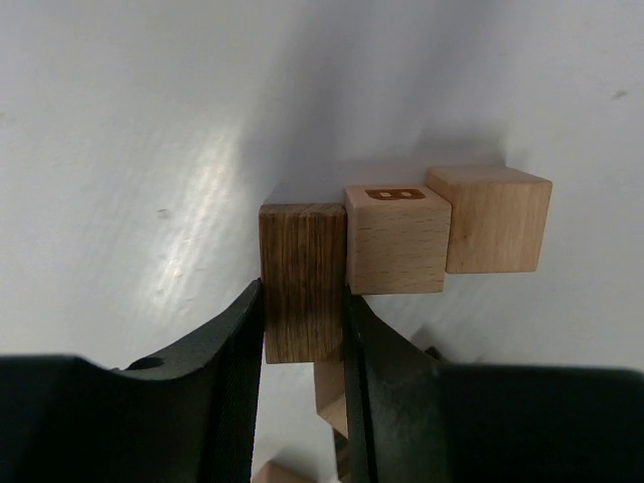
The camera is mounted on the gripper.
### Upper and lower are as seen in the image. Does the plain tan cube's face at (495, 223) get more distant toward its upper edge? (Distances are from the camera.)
No.

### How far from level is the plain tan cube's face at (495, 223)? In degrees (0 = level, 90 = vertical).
5 deg.

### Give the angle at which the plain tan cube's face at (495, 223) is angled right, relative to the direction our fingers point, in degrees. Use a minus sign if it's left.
-1

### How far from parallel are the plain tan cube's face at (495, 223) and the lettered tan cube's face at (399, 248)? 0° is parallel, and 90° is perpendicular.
1 deg.

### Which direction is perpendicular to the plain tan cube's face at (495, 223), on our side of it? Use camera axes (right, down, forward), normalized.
x=-0.02, y=0.30, z=-0.95

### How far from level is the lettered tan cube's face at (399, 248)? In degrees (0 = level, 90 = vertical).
4 deg.

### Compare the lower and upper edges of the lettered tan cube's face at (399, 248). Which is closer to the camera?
The upper edge.

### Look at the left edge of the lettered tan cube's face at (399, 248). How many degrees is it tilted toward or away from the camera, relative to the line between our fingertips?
0 deg.

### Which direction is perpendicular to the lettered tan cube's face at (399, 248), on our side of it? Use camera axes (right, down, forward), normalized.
x=-0.02, y=0.31, z=-0.95

